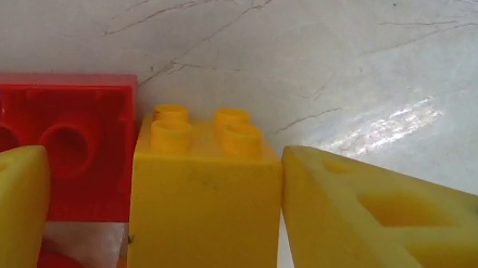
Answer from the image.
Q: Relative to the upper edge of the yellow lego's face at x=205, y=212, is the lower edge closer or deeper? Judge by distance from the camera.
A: Deeper.
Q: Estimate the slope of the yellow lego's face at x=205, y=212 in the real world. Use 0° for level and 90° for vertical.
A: 1°.
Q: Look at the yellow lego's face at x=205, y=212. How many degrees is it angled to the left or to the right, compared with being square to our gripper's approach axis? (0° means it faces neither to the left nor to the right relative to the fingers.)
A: 1° left.
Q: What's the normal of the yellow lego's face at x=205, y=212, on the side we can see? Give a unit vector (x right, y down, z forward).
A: x=0.16, y=0.27, z=-0.95
